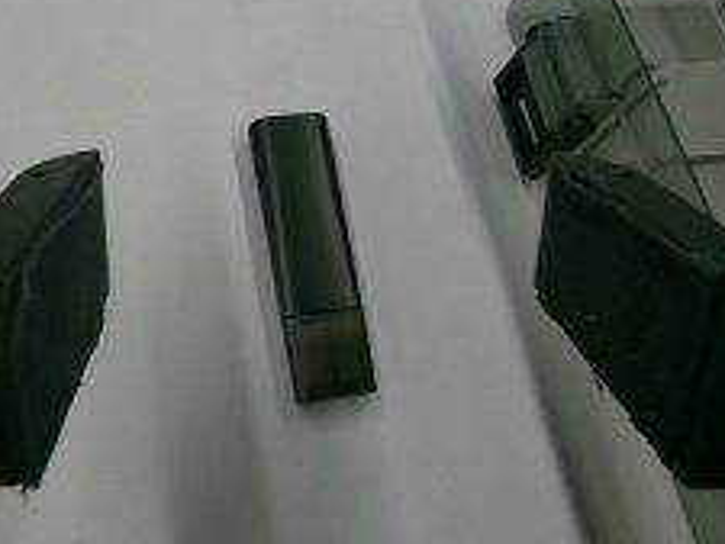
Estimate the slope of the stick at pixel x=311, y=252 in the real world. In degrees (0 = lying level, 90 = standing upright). 2 degrees
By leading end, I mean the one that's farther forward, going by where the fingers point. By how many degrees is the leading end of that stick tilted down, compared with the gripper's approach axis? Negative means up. -47
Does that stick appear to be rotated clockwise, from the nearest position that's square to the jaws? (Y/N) N
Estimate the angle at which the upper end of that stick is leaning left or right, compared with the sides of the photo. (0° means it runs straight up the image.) left by 10 degrees
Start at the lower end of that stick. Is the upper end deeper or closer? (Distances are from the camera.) deeper
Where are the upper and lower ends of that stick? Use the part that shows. x=285, y=113 and x=338, y=398
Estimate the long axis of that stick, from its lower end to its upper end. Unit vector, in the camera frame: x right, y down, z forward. [-0.19, -0.95, 0.25]
